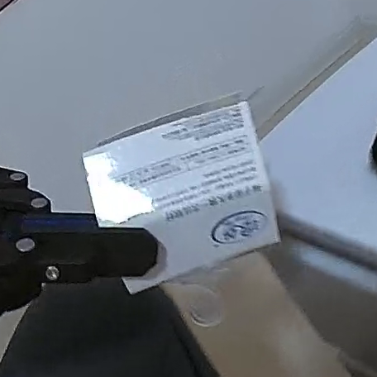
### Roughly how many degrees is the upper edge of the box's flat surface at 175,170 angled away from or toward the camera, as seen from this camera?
Away by 11 degrees.

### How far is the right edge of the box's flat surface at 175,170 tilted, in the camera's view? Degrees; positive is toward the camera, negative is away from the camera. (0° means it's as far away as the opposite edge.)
6

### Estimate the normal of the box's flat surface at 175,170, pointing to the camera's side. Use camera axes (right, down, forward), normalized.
(-0.08, -0.16, -0.98)

